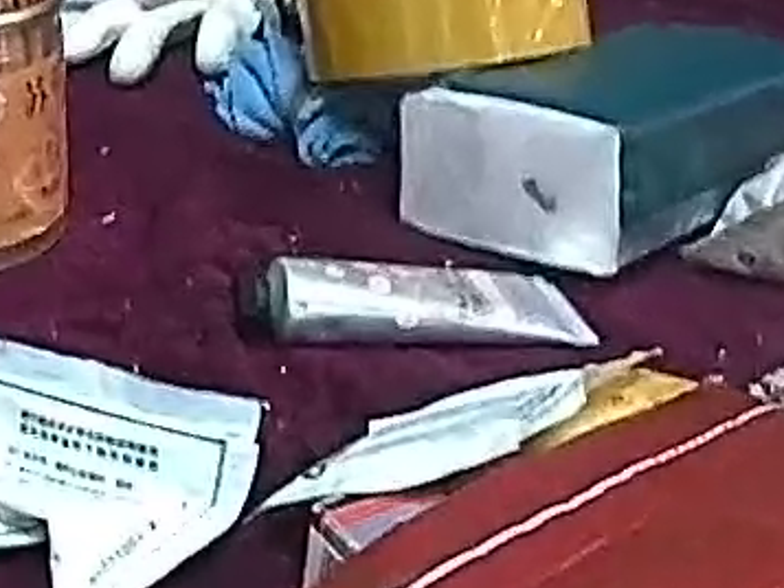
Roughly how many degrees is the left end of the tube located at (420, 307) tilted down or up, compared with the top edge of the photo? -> Up by 3°.
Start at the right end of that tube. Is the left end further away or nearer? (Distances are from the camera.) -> Nearer.
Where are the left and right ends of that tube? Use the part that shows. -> (239, 298) and (602, 318)
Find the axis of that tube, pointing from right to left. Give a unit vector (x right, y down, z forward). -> (-0.91, -0.05, -0.41)
